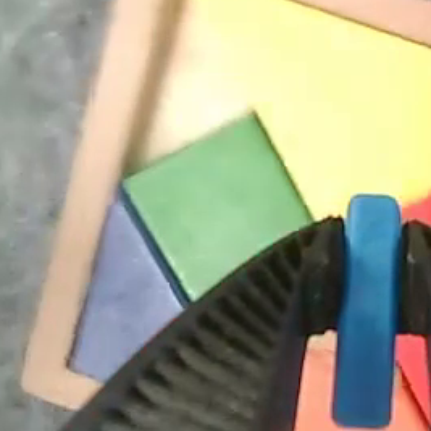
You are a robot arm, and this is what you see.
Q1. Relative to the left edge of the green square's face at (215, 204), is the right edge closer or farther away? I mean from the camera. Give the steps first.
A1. Normal (right, down, forward): (-0.34, 0.23, -0.91)
Result: Closer

